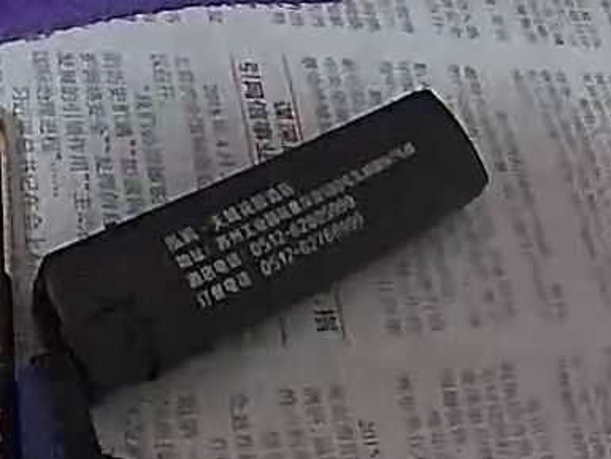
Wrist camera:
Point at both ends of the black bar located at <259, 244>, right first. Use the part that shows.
<469, 135> and <43, 344>
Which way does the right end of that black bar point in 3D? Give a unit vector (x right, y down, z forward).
x=0.75, y=-0.36, z=0.55
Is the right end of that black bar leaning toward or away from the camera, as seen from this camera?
Away
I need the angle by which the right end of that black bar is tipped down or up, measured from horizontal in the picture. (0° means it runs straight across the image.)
Up by 26 degrees
